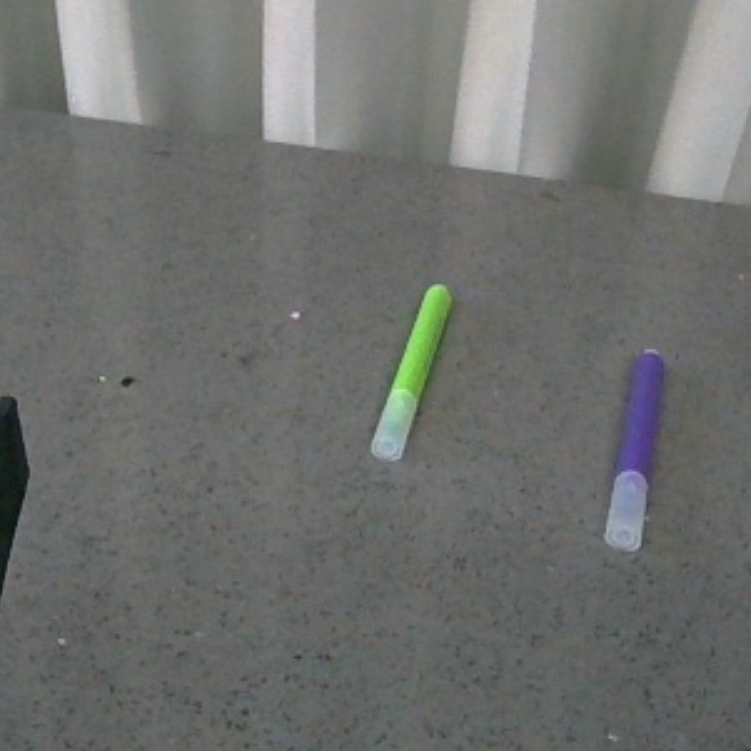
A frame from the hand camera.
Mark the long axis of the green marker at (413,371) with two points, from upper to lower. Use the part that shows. (443,285) and (382,459)
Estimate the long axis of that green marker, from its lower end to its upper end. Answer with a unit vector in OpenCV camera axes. [0.25, -0.63, 0.74]
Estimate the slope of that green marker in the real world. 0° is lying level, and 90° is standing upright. 2°
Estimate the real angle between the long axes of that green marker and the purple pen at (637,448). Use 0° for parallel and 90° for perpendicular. 4°
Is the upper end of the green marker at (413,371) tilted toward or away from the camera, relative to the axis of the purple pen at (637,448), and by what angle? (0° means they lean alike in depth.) away by 1°
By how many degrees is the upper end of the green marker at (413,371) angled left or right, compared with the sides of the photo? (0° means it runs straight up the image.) right by 19°
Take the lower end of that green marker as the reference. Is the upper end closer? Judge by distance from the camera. no
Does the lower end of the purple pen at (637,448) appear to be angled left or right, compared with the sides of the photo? left
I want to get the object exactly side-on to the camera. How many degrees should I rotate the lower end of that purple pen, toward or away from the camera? turn it away from the camera by 48°
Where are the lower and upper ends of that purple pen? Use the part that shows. (620,549) and (653,350)
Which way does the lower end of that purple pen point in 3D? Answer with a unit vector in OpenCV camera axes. [-0.32, 0.61, -0.73]
